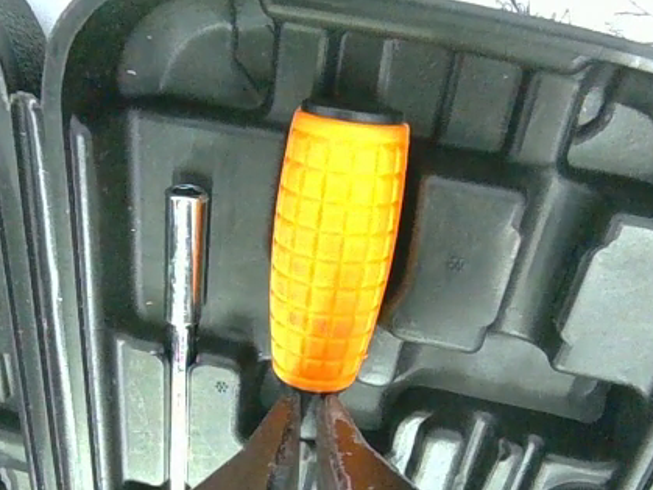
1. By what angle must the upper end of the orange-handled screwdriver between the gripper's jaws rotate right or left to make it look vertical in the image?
turn it left by 7 degrees
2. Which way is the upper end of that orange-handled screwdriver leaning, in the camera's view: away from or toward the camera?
toward
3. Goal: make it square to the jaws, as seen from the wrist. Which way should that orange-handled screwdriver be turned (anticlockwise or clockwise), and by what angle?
turn it anticlockwise by 7 degrees
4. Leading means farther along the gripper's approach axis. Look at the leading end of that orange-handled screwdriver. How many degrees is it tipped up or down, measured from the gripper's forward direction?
up by 68 degrees
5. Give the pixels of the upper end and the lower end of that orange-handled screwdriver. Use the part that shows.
(350,106) and (315,391)
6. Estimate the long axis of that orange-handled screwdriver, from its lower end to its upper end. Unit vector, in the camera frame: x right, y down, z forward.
(0.11, -0.94, -0.33)
